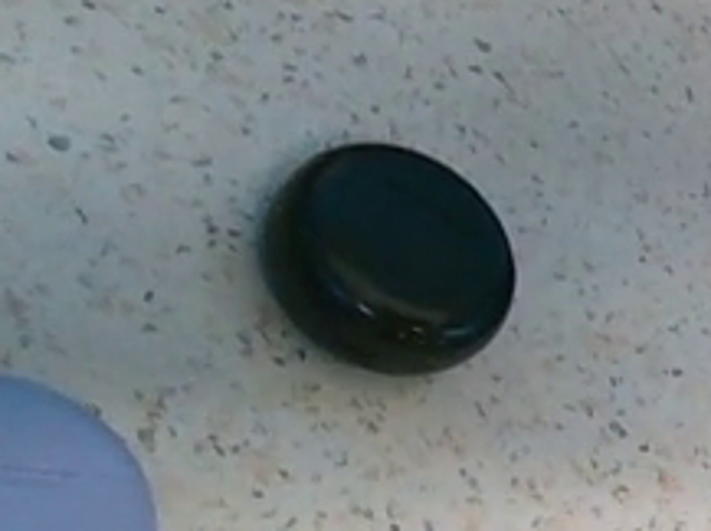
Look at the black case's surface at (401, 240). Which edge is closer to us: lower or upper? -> The lower edge.
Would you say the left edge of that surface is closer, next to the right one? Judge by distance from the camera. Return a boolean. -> True
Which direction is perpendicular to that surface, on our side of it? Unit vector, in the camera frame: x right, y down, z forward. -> (0.45, -0.48, -0.76)
